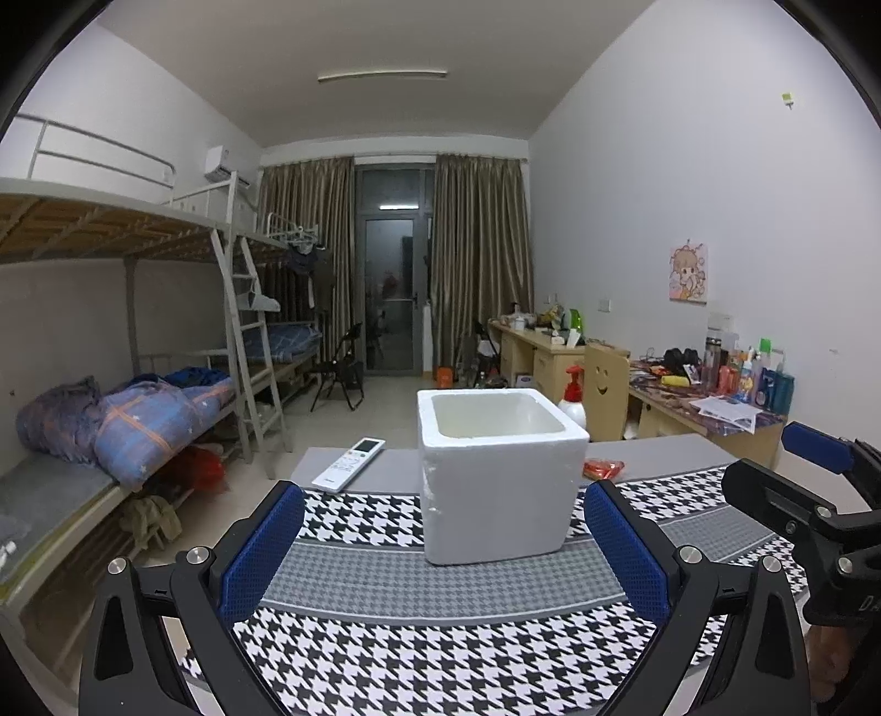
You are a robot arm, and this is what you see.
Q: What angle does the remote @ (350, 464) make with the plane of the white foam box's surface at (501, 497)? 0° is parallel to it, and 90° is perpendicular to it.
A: 66°
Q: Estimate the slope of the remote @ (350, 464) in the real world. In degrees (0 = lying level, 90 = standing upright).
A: 0°
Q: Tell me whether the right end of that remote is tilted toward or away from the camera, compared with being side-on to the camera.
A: Away
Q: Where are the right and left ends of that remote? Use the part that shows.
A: (382, 437) and (318, 492)
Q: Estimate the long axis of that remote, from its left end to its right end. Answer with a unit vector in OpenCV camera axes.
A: (0.31, -0.18, 0.93)
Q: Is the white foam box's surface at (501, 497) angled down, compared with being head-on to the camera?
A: Yes
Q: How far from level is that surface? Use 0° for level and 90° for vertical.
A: 90°
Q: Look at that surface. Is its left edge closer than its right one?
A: Yes
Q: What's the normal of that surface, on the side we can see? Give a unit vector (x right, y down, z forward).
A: (0.10, 0.20, -0.98)
